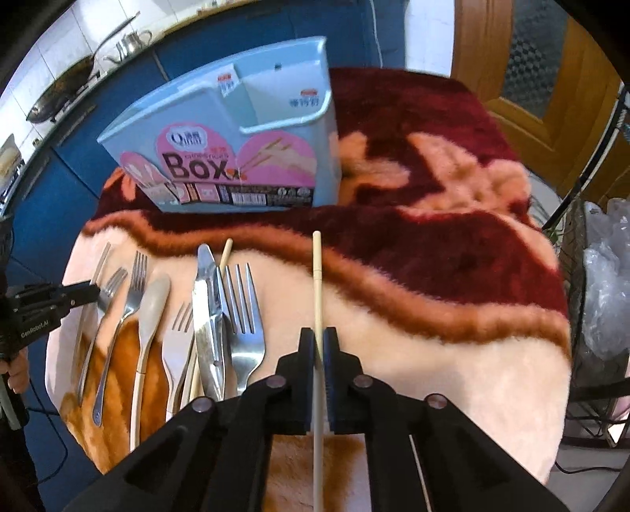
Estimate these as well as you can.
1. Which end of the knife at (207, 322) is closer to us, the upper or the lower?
lower
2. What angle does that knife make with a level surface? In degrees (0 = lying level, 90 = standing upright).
4°
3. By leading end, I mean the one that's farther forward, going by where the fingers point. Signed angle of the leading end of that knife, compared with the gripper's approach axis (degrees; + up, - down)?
54
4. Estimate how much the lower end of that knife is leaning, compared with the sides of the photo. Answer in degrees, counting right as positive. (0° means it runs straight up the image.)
3
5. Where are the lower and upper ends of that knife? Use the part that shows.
(216, 401) and (206, 244)
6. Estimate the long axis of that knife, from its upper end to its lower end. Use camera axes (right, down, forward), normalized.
[0.17, 0.89, -0.43]
